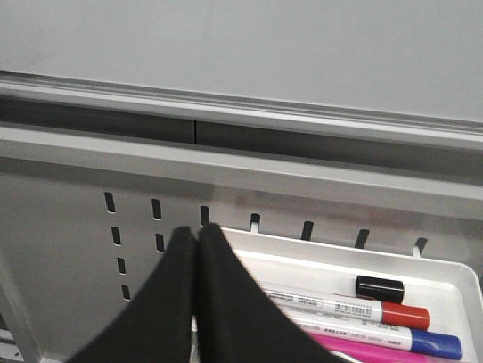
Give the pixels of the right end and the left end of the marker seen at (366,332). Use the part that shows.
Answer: (461,348) and (283,316)
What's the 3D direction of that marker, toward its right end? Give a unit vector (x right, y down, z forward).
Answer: x=0.99, y=0.11, z=-0.11
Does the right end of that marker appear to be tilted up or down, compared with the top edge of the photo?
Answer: down
